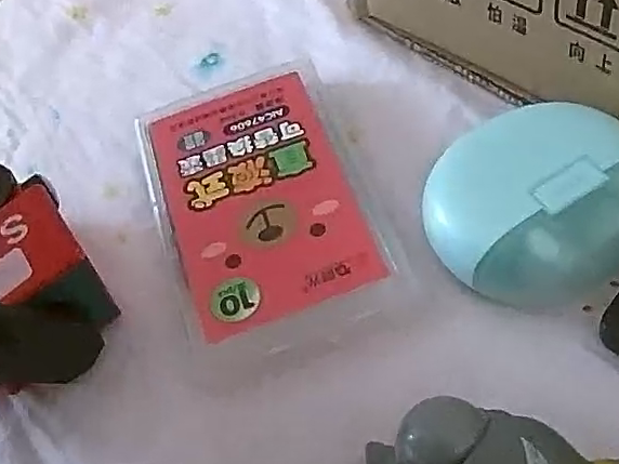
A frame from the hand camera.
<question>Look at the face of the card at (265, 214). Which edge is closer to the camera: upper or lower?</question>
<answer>Lower</answer>
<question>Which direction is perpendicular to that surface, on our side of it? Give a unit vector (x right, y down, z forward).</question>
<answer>x=-0.17, y=-0.59, z=-0.79</answer>
